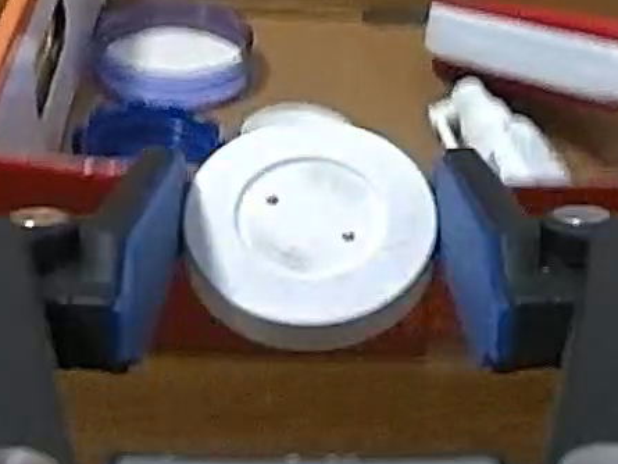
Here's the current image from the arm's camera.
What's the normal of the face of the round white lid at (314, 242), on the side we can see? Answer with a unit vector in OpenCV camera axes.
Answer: x=0.07, y=-0.42, z=-0.90
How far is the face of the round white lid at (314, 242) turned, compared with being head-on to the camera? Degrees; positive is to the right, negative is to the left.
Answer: 5
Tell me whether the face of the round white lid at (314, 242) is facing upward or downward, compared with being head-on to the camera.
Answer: Up
